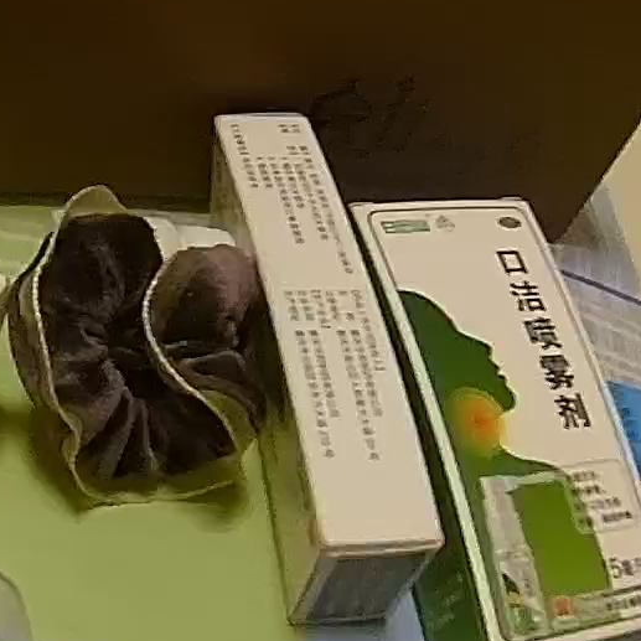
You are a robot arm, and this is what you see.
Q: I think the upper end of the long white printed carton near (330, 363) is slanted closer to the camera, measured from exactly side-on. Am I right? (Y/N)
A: N
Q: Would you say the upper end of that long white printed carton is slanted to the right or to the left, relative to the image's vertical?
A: Left
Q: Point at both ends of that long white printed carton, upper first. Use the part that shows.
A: (253, 109) and (381, 623)
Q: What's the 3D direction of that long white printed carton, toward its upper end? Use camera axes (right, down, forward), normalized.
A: (-0.20, -0.80, 0.56)
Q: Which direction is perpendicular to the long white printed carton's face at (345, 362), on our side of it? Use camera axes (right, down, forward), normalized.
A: (0.22, -0.62, -0.75)
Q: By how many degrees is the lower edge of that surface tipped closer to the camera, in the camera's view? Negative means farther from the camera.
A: 37
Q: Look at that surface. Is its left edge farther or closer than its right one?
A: Closer
